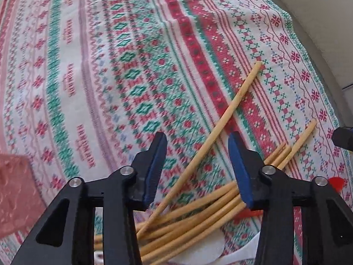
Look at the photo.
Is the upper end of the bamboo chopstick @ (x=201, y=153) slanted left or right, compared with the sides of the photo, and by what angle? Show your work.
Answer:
Ends: upper (x=260, y=61); lower (x=136, y=237)
Result: Right by 35 degrees
